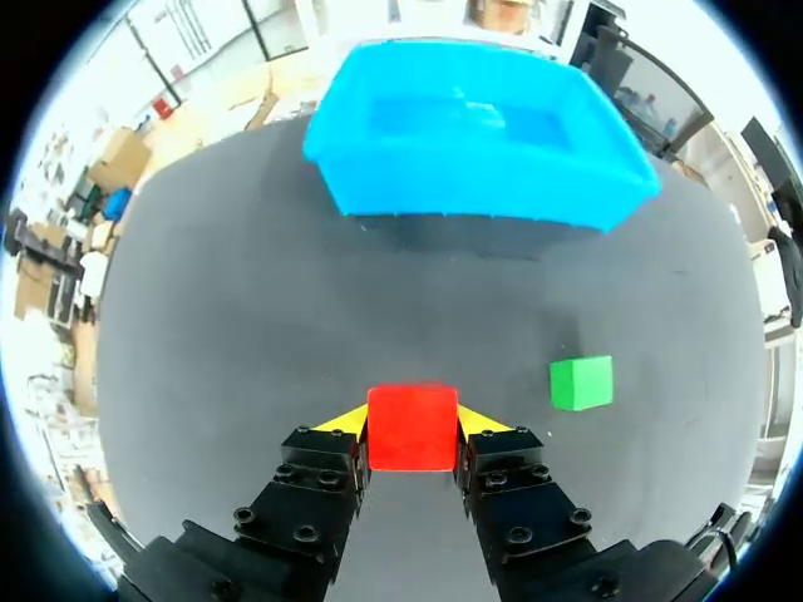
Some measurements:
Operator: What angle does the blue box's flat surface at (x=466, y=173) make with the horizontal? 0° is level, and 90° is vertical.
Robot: 87°
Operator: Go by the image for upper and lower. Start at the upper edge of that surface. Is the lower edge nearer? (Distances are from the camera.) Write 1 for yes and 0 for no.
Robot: 0
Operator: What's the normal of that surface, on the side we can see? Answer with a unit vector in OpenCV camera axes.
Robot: (-0.02, 0.98, -0.20)
